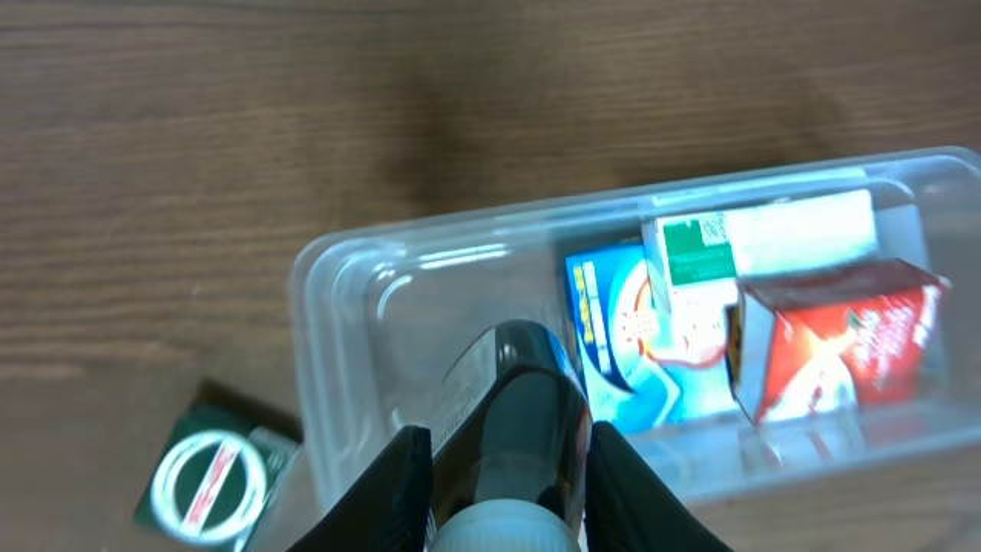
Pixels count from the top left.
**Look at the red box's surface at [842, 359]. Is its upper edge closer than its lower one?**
Yep

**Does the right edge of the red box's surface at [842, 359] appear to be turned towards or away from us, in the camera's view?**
Away

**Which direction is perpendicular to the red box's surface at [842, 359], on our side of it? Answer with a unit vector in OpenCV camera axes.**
[0.08, 0.39, -0.92]

